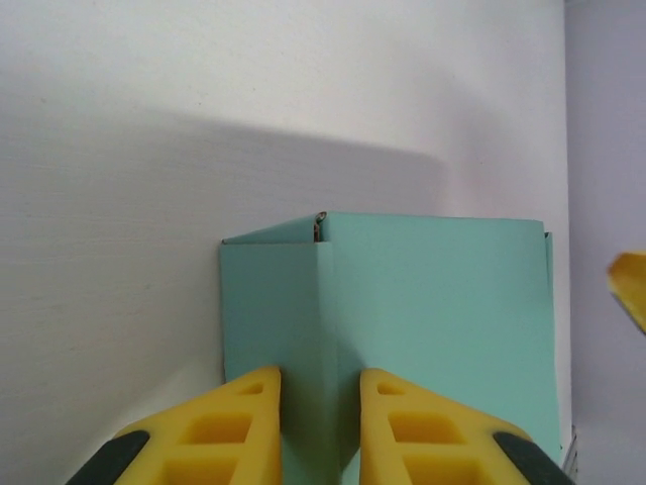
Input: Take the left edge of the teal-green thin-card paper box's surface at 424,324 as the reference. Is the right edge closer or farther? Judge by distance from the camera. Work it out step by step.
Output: Normal (right, down, forward): (0.70, -0.09, -0.71)
Result: farther
